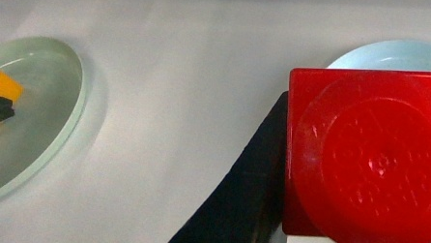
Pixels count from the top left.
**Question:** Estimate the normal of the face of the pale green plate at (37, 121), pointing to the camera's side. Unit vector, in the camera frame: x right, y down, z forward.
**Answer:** [-0.34, -0.43, -0.83]

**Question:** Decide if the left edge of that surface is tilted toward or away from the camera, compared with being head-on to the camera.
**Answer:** Away from the camera.

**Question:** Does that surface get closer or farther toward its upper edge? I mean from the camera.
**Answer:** Farther.

